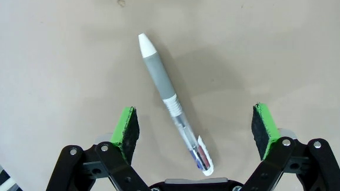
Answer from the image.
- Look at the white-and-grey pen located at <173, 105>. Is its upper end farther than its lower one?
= no
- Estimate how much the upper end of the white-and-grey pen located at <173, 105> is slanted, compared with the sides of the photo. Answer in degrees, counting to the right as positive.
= -27
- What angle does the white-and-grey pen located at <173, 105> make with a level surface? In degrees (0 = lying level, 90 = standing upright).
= 1°
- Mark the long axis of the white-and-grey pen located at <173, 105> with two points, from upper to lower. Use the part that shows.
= <139, 34> and <210, 174>
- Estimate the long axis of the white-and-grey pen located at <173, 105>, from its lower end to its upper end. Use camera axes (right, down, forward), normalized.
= (-0.41, -0.83, -0.38)
